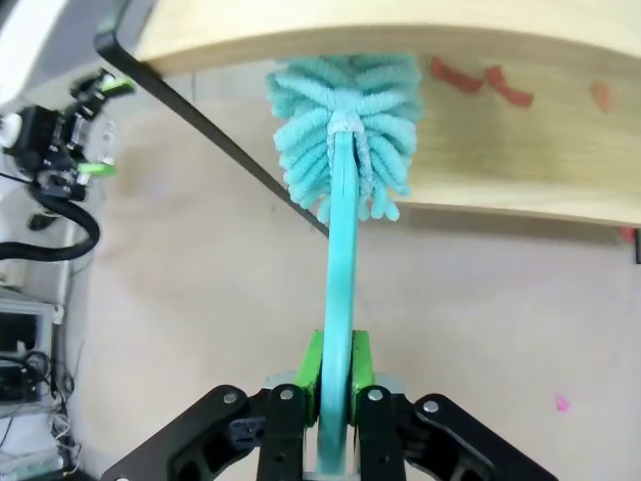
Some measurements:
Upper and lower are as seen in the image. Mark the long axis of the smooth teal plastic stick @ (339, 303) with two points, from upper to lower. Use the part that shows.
(346, 132) and (329, 474)
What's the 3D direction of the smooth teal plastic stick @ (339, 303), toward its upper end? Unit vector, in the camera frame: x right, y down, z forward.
(0.05, -0.99, 0.15)
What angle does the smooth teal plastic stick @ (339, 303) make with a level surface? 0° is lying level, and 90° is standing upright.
1 deg
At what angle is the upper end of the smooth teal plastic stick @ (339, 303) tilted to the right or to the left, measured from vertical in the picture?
3 deg right
